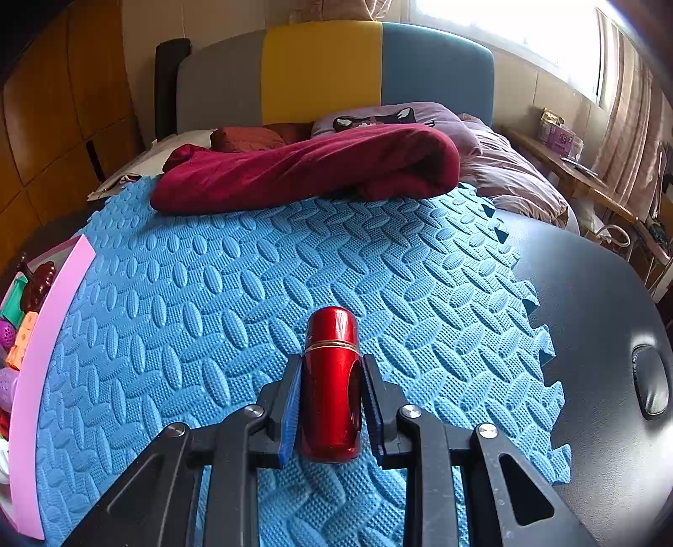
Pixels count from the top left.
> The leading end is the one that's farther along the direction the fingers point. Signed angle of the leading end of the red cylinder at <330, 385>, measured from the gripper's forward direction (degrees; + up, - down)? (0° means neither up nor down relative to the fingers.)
40
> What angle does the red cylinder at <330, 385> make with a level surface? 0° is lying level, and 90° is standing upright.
5 deg
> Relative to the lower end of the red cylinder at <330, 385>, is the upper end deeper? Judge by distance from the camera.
yep
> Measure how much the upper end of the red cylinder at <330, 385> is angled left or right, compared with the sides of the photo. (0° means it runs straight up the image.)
right by 1 deg
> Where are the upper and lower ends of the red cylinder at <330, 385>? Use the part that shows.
<331, 306> and <329, 462>
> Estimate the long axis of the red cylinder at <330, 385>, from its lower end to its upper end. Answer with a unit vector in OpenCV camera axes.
(0.00, -0.78, 0.63)
